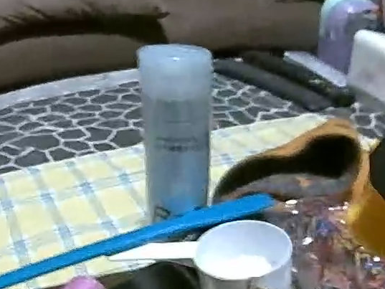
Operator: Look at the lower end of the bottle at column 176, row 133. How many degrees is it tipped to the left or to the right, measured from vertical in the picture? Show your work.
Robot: Ends: lower column 176, row 223; upper column 174, row 44
Result: To the right by 1 degree
